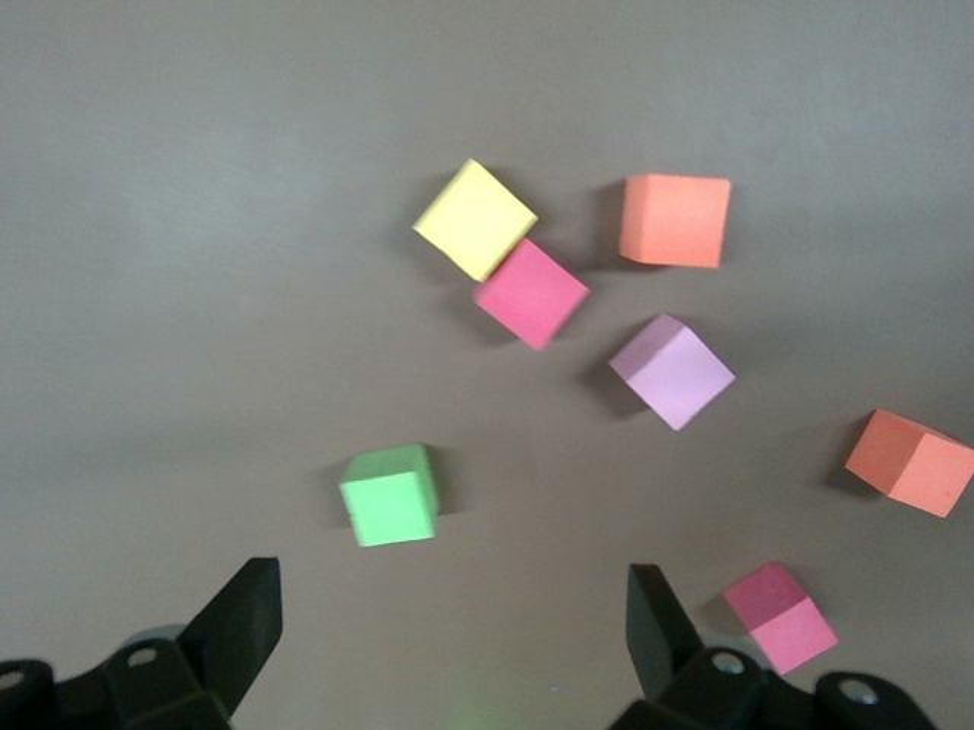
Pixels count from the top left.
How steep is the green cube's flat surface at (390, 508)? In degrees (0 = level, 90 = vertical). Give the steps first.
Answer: Normal (right, down, forward): (0.03, 0.25, -0.97)
Up: (0.03, 0.25, -0.97)
Result: 1 degree
